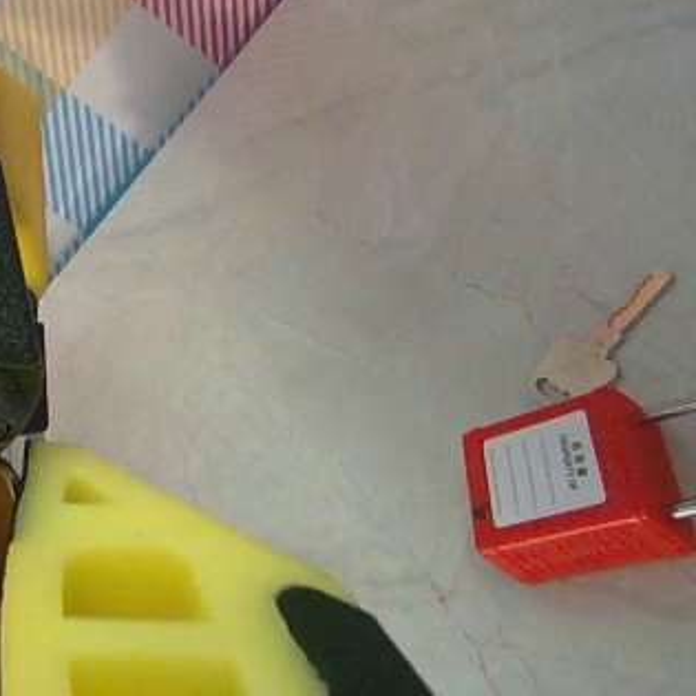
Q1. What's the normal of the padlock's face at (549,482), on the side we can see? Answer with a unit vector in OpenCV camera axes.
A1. [-0.64, -0.47, -0.60]

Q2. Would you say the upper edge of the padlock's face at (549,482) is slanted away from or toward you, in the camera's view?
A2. away

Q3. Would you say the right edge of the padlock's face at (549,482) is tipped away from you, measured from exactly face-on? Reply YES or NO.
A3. NO

